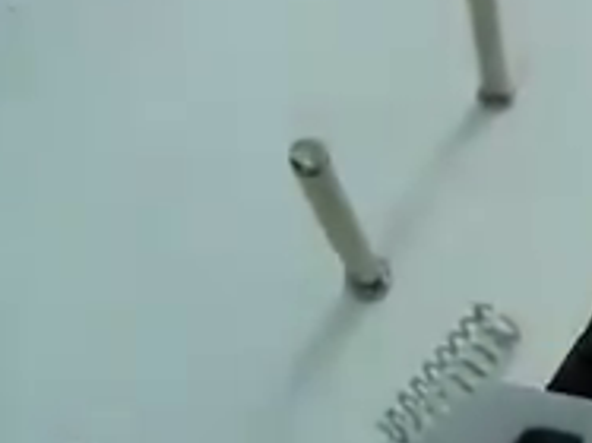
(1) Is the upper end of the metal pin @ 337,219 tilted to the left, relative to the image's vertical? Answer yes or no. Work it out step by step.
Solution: Ends: upper 300,140; lower 379,295
Result: Yes
